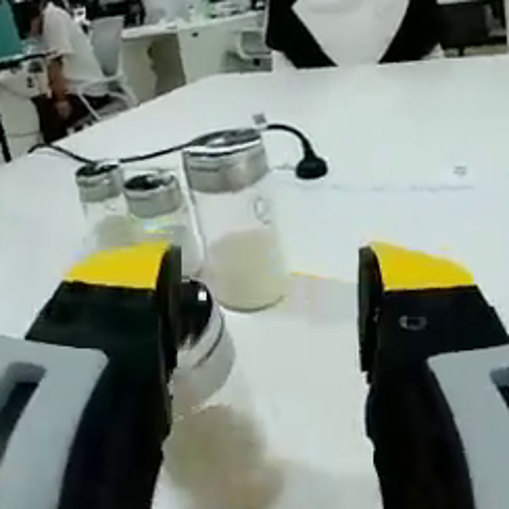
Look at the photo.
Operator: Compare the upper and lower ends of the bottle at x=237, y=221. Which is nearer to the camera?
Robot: the upper end
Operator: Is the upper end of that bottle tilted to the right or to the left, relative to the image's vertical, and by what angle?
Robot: to the left by 12 deg
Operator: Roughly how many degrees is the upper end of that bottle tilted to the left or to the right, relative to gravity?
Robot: to the right by 1 deg
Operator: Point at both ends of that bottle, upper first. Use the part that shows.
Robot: x=219, y=131 and x=256, y=309
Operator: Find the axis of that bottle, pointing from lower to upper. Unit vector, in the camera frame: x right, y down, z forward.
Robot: (-0.16, -0.82, -0.55)
